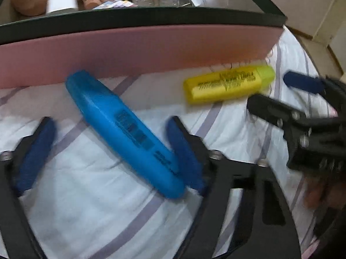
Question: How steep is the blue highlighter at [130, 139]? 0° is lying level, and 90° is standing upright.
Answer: 4°.

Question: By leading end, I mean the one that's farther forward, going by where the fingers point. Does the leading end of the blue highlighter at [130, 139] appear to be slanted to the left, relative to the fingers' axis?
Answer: Yep.

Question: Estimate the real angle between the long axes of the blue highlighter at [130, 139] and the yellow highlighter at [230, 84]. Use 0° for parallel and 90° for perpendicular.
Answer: 57°.

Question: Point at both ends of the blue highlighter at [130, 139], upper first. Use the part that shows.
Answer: [72, 73] and [190, 200]

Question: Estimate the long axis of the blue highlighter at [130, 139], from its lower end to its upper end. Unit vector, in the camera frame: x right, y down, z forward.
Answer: [-0.70, -0.71, -0.06]

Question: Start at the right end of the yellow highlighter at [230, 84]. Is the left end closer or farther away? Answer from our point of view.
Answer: Closer.

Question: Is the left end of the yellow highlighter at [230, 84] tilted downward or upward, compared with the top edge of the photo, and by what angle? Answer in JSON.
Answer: {"direction": "down", "degrees": 13}

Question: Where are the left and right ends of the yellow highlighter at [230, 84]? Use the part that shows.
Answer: [183, 94] and [274, 73]

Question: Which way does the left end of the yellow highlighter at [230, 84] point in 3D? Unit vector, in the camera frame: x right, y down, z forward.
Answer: [-0.93, 0.18, -0.30]

